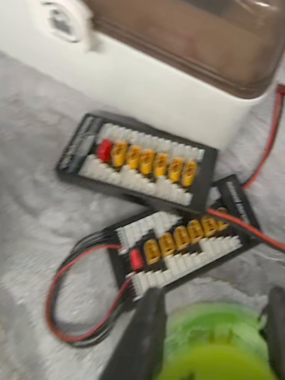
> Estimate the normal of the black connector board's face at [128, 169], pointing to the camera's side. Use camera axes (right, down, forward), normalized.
[-0.04, -0.35, -0.94]
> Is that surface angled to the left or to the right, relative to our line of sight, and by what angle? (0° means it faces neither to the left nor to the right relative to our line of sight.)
Left by 4 degrees.
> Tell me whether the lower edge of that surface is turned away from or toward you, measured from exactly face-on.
Toward.
